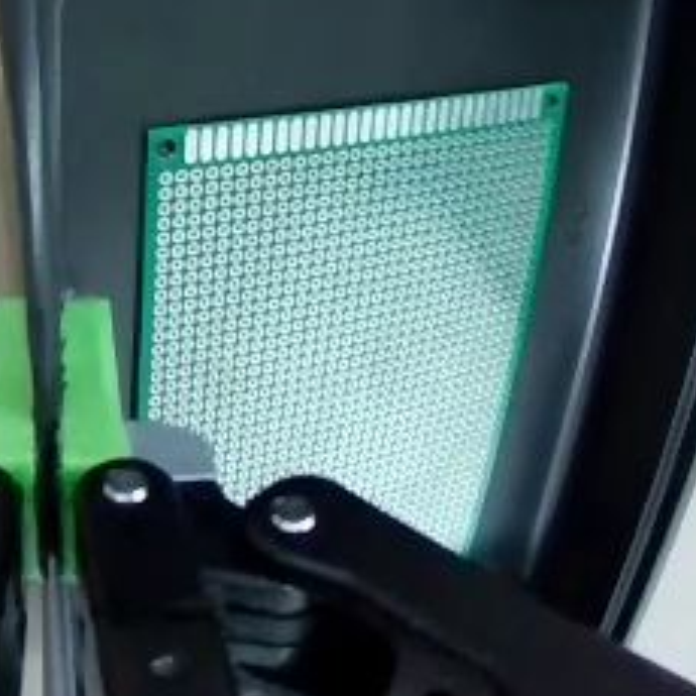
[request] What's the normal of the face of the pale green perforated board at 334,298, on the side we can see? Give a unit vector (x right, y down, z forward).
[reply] [0.42, 0.53, -0.74]
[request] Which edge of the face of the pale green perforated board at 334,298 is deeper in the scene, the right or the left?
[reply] The right edge.
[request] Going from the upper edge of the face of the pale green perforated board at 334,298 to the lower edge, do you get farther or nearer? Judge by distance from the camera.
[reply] Farther.
